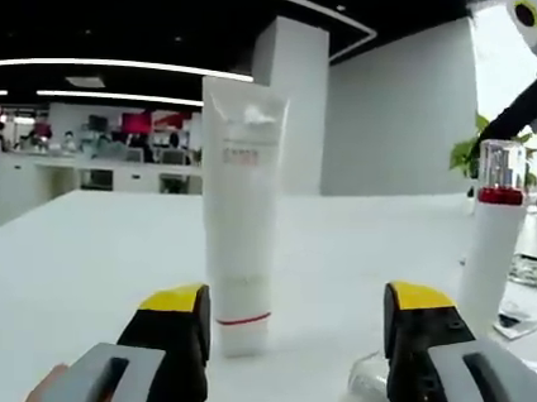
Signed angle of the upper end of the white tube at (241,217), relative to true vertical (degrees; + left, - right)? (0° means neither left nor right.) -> 2
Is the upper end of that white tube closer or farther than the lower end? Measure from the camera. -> closer
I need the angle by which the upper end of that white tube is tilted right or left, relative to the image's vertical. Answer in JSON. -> {"direction": "right", "degrees": 1}
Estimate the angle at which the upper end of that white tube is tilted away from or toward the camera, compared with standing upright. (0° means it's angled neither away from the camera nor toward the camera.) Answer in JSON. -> {"direction": "away", "degrees": 2}
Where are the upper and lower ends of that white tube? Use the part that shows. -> (247,78) and (243,355)
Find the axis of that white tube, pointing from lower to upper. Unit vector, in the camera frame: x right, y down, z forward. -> (0.04, -0.99, -0.12)
